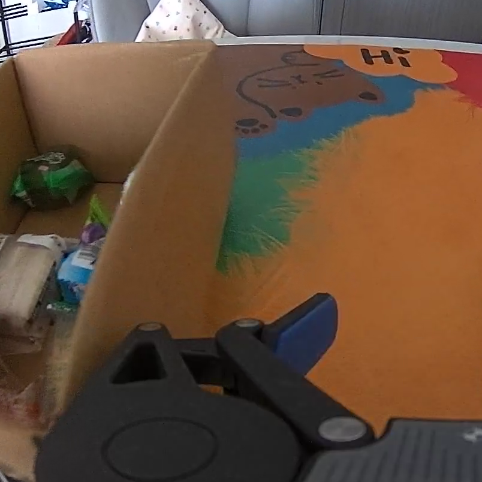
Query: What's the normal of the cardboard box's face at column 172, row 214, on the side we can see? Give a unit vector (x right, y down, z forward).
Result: x=0.95, y=-0.09, z=-0.29
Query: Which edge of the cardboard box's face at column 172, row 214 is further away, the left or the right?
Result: Right.
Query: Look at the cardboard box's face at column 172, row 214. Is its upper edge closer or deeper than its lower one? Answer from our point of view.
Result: Deeper.
